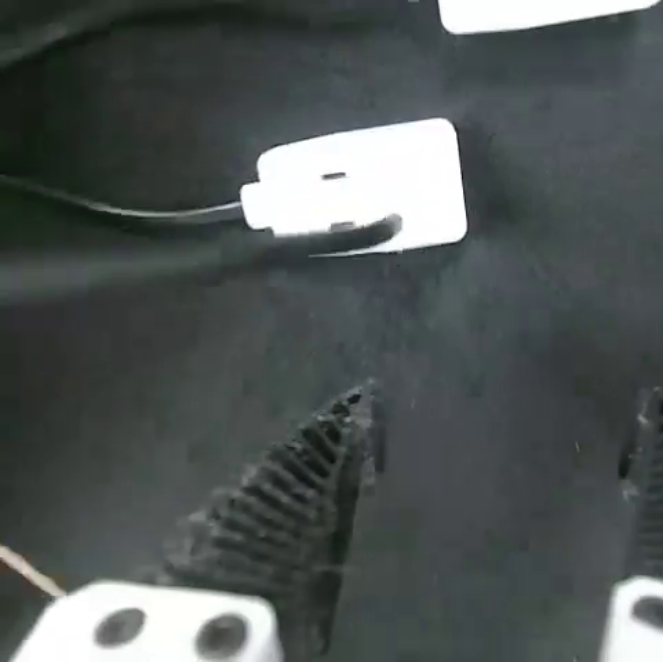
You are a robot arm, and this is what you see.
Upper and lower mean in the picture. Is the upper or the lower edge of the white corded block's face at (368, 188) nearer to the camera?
The upper edge.
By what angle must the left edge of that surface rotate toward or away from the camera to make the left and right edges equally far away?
Turn it 4° toward the camera.
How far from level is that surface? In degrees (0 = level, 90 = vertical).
8°.
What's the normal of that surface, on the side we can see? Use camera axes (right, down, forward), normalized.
[-0.12, 0.48, -0.87]
